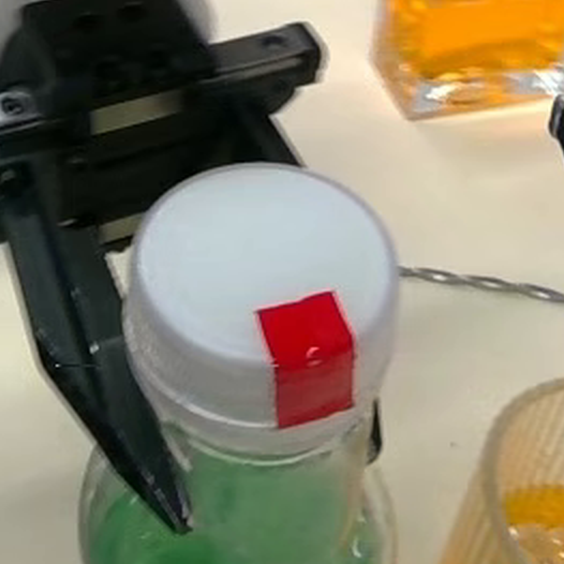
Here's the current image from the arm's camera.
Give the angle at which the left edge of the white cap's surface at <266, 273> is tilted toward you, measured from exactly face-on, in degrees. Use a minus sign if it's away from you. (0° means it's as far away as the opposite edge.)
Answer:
2
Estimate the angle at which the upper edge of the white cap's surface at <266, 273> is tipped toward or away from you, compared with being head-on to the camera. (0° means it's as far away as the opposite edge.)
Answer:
away by 38 deg
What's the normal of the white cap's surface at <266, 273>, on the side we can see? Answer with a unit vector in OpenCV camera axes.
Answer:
(0.04, -0.61, -0.79)
